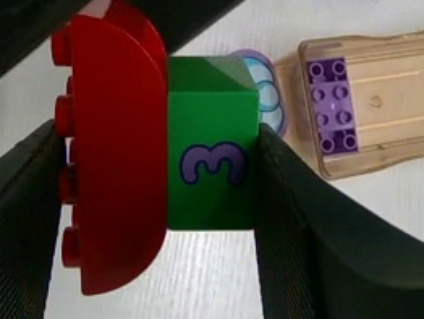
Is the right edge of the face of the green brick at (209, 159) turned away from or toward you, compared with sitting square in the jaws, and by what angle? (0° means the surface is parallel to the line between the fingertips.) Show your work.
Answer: Normal (right, down, forward): [0.05, 0.38, -0.92]
Line between the fingertips: [1.00, 0.01, 0.04]
Result: 1 degree away
